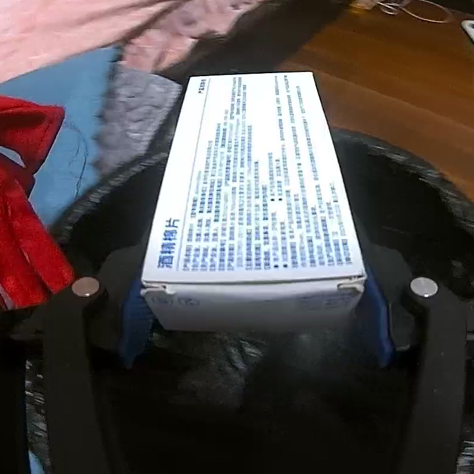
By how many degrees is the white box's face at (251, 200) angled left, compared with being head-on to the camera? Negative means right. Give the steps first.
Normal (right, down, forward): x=-0.07, y=-0.55, z=-0.84
Result: 3

